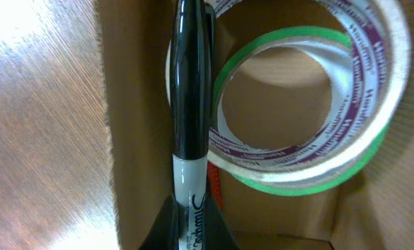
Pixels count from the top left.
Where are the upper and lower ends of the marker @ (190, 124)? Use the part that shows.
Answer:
(192, 0) and (189, 249)
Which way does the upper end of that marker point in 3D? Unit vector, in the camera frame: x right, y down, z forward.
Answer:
(0.03, -0.97, -0.24)
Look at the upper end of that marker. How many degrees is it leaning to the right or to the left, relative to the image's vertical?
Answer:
To the right by 1°
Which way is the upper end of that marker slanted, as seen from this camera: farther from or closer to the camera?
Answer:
Closer to the camera
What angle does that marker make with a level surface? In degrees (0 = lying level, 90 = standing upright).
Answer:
2°
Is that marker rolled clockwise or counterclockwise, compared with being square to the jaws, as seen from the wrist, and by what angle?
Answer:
Clockwise by 1°
